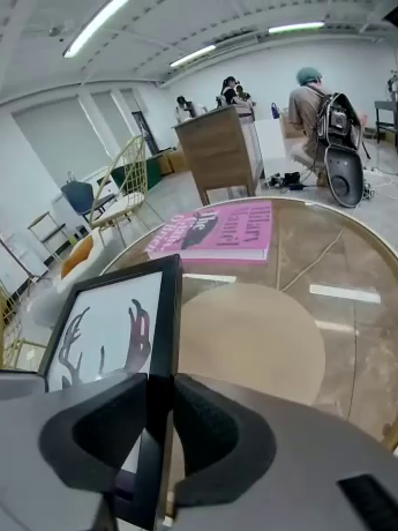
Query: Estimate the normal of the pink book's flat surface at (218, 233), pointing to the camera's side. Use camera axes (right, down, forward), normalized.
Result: [-0.27, -0.74, -0.62]
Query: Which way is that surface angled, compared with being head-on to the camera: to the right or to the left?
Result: Left
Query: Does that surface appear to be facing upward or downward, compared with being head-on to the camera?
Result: Up
